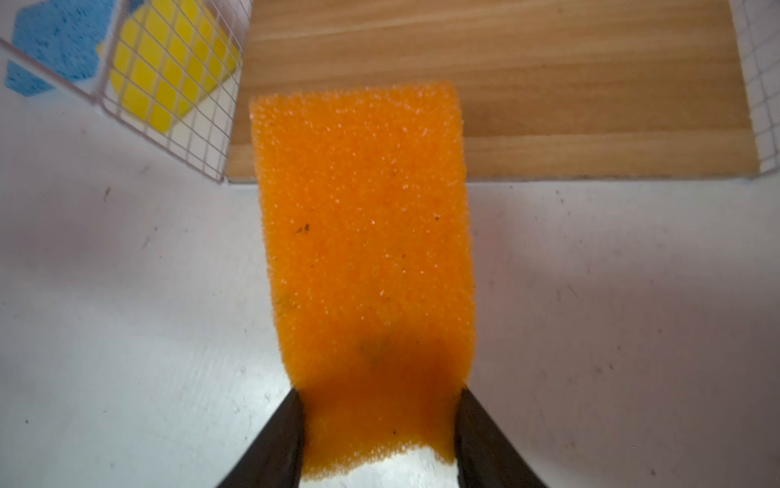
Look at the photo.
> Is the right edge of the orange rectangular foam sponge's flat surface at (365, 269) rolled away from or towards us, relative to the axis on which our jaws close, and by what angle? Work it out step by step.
Normal (right, down, forward): (0.06, -0.02, -1.00)
Line between the fingertips: (1.00, 0.00, 0.06)
Result: 0 deg
